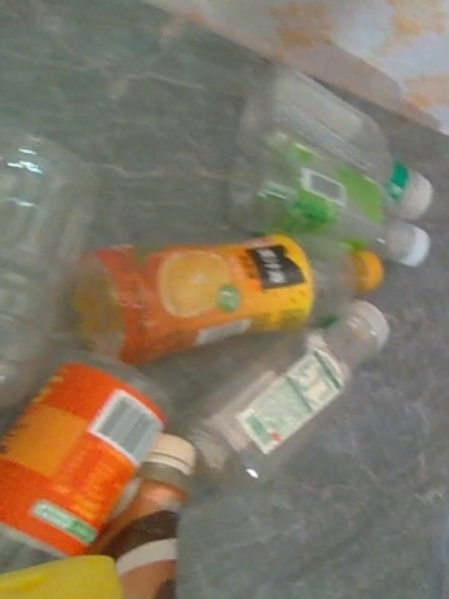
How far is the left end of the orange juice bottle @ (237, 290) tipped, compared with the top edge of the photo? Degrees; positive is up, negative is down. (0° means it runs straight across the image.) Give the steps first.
Ends: left (75, 316); right (382, 267)
Result: -9
